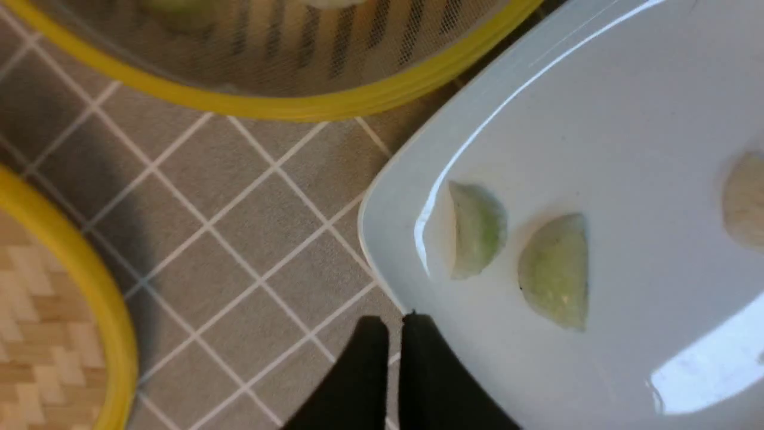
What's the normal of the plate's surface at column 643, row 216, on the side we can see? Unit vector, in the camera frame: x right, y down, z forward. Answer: (-0.01, 0.19, -0.98)
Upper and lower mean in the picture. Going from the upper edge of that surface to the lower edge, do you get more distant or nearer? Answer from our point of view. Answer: more distant
